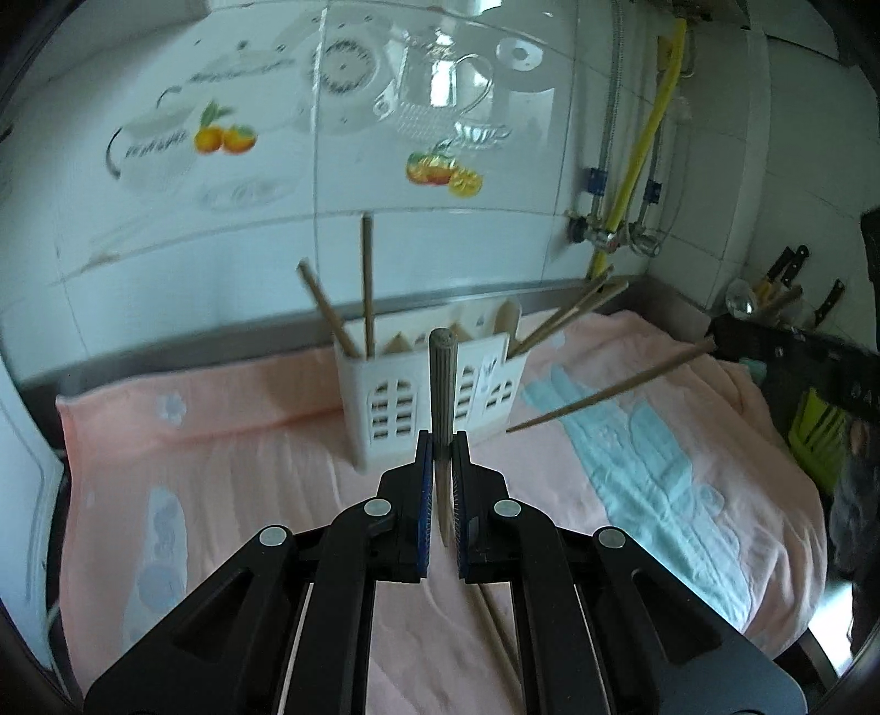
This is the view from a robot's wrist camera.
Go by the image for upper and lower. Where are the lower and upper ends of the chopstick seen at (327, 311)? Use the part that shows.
(356, 360) and (299, 261)

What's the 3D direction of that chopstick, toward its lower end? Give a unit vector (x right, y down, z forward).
x=0.13, y=0.54, z=0.83

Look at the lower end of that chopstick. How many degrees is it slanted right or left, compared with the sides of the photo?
30° right

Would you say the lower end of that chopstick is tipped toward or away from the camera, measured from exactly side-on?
away from the camera

